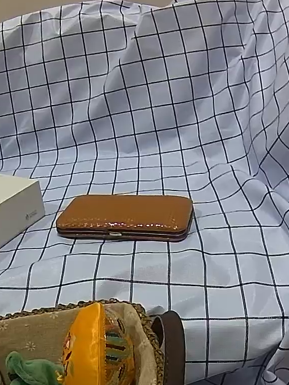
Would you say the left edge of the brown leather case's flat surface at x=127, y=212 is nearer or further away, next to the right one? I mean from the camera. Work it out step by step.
Normal (right, down, forward): x=-0.09, y=-0.88, z=-0.47
Result: further away
